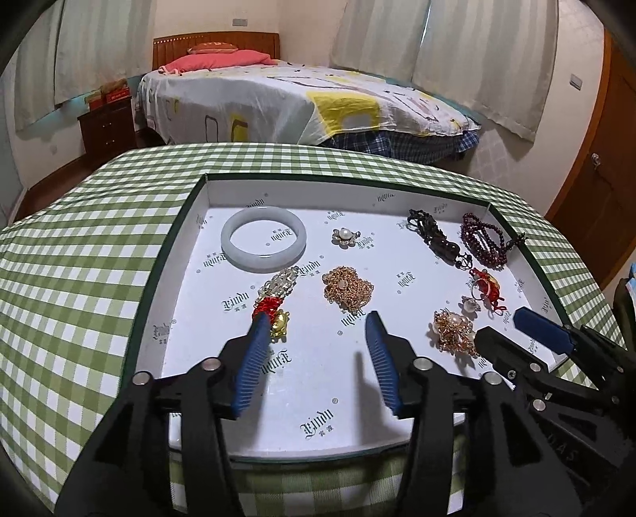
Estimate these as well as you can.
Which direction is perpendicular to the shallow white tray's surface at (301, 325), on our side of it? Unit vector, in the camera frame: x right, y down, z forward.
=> (0.13, -0.68, -0.72)
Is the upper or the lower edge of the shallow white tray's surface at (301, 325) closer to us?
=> the lower edge
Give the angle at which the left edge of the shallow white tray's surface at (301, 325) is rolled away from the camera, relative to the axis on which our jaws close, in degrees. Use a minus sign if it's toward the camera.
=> -7
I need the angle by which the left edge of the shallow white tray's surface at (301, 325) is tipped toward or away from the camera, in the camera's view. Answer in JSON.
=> {"direction": "toward", "degrees": 5}
